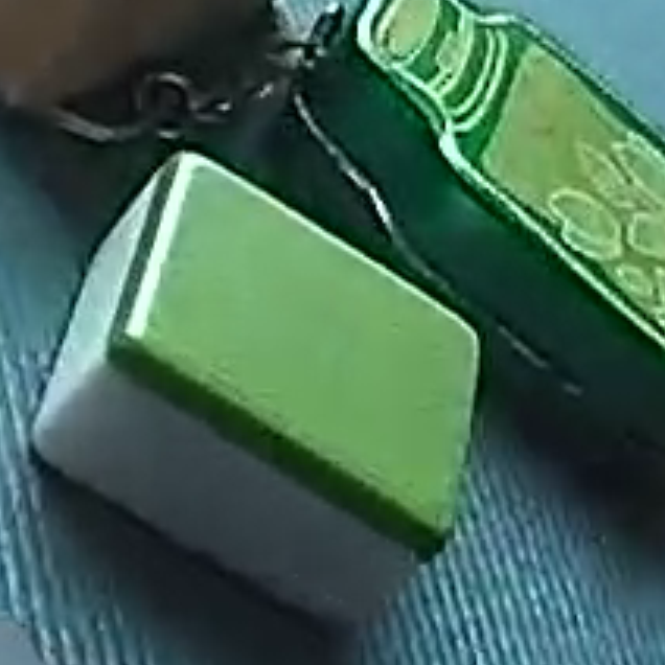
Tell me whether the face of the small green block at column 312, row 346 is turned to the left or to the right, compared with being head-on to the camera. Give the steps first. Normal (right, down, forward): x=0.56, y=-0.52, z=-0.64
Result: to the right
